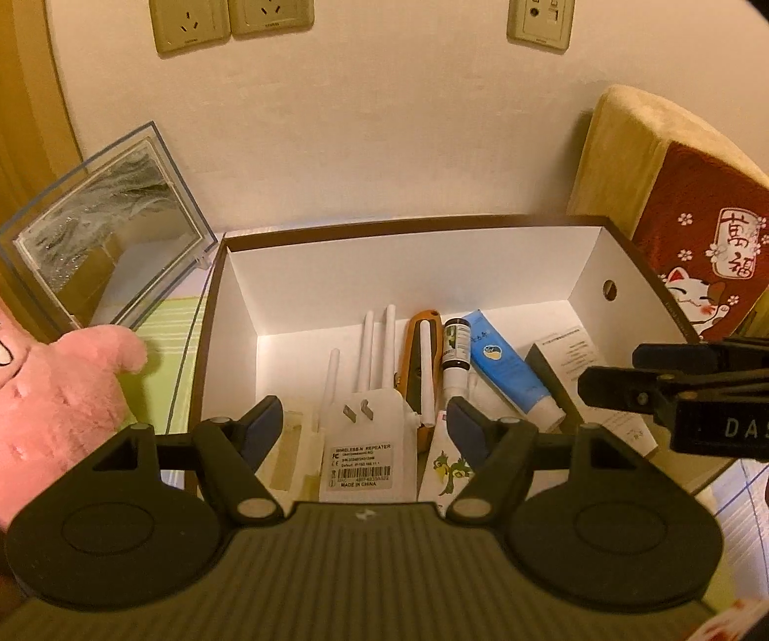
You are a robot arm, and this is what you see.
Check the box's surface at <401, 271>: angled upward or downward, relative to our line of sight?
down

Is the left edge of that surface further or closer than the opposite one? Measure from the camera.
closer

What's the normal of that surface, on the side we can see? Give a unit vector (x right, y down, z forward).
(0.17, 0.77, -0.62)

